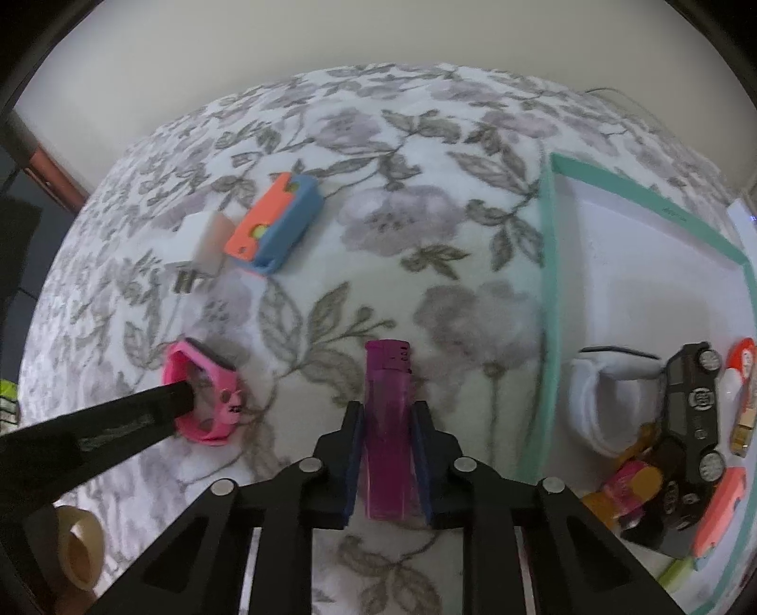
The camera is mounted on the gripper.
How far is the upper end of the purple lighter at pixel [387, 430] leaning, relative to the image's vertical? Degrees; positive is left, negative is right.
1
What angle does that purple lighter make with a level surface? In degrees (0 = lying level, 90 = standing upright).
3°
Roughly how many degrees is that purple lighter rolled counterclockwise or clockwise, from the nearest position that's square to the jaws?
1° counterclockwise
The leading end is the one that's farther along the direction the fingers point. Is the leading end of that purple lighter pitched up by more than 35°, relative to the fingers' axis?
yes
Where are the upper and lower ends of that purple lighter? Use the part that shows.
[385, 339] and [389, 520]
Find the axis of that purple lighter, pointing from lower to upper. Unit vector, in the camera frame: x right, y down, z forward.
[-0.01, -0.93, 0.36]
